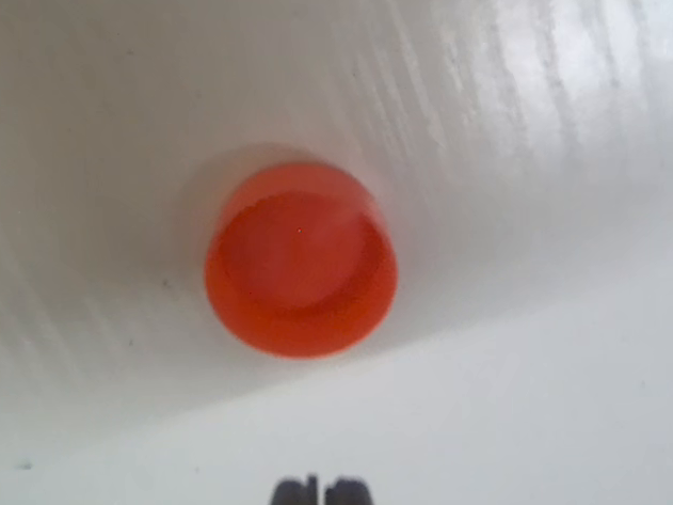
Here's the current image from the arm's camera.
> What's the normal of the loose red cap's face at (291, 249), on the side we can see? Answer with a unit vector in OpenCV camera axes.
(0.04, 0.58, -0.81)
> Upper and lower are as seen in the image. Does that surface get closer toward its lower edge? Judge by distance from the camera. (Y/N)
N
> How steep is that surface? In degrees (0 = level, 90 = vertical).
1 deg
